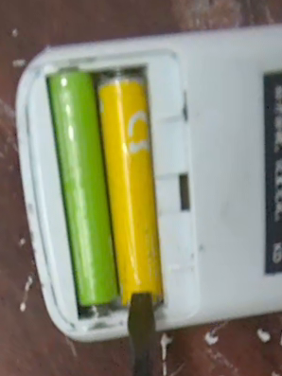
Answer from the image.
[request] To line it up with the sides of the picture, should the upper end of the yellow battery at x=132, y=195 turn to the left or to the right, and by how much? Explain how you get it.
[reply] Ends: upper x=123, y=73; lower x=141, y=301
Result: Turn it 4° right.
